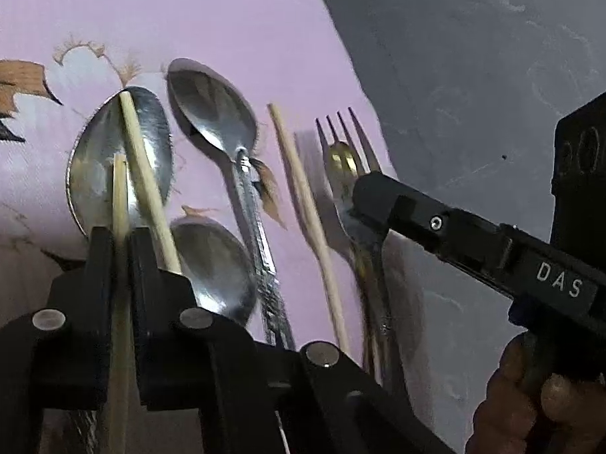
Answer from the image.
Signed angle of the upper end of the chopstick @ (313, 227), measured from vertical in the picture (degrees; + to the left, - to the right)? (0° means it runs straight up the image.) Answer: 17
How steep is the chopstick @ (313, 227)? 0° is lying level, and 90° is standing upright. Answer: 5°
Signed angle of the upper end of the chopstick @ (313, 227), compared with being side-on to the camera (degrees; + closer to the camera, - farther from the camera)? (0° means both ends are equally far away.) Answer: -5
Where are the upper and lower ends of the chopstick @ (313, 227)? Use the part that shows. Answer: (270, 103) and (345, 353)
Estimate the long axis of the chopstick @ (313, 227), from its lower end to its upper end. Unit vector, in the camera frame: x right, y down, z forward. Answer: x=-0.31, y=-0.95, z=0.08
